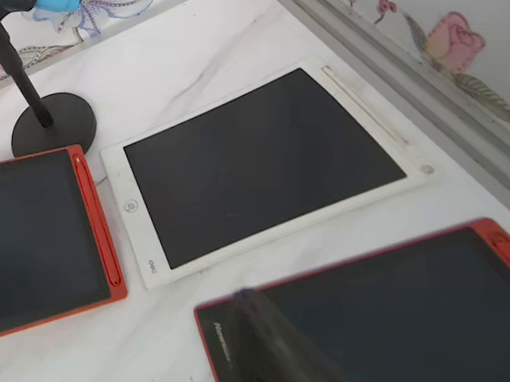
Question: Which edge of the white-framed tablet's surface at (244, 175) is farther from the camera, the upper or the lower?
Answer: The upper edge

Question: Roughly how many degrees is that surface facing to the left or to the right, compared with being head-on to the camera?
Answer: To the left by 5 degrees

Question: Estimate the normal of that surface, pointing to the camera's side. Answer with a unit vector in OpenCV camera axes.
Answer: x=-0.05, y=-0.52, z=-0.85

